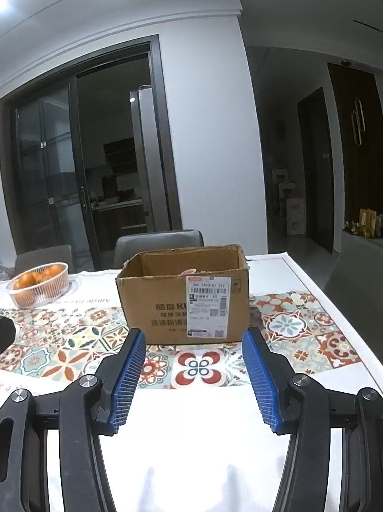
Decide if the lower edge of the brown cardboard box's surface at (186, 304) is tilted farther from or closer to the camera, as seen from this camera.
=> Farther from the camera.
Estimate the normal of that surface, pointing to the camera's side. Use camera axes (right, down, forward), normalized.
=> x=-0.09, y=0.34, z=-0.94
